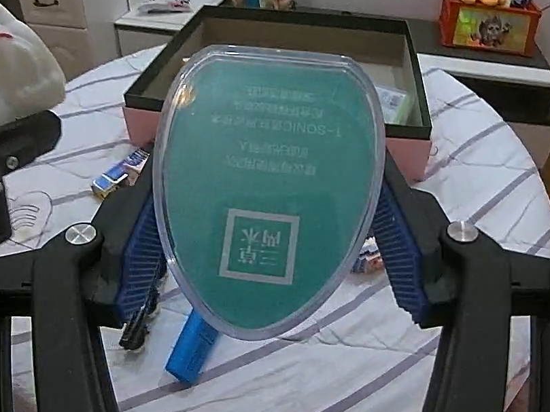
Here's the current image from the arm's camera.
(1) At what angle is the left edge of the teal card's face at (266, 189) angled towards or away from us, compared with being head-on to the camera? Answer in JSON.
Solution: {"direction": "away", "degrees": 3}
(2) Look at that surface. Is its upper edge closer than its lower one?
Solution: no
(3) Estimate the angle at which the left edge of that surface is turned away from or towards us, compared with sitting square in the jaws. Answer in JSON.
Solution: {"direction": "away", "degrees": 2}
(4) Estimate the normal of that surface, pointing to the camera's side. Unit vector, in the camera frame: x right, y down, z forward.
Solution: x=-0.02, y=-0.19, z=-0.98
